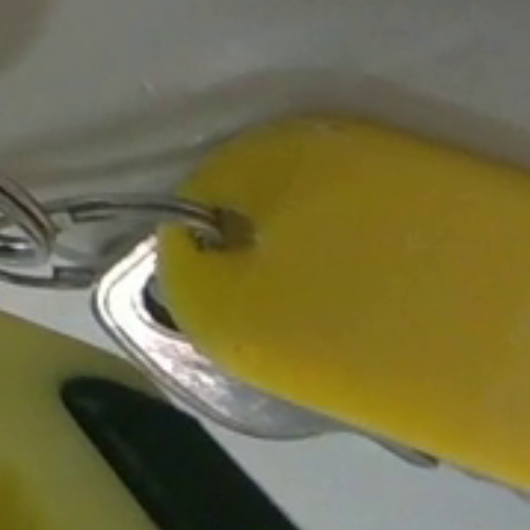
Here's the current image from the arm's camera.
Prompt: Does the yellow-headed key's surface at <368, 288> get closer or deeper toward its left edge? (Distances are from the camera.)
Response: closer

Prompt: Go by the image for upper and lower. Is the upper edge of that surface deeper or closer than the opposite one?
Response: closer

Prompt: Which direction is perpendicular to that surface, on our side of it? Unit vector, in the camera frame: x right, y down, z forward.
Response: [0.08, 0.37, -0.92]

